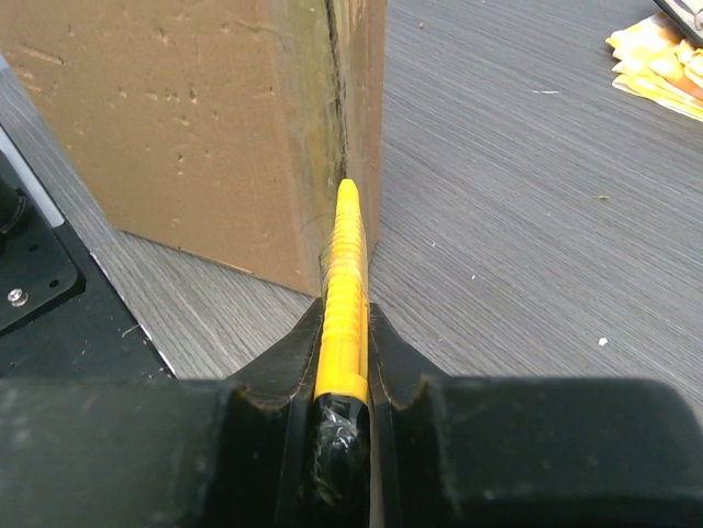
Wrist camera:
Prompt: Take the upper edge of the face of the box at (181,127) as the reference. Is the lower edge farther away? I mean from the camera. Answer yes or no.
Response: yes

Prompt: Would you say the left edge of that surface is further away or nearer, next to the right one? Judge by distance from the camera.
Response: further away

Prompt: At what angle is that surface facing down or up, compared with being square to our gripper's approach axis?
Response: 0°

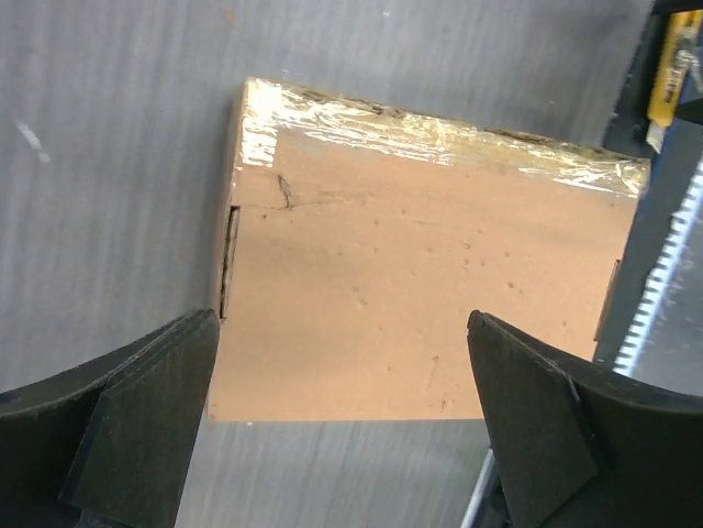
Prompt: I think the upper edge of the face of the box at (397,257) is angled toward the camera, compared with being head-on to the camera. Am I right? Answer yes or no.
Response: yes

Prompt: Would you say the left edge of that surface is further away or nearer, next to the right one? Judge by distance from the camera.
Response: nearer

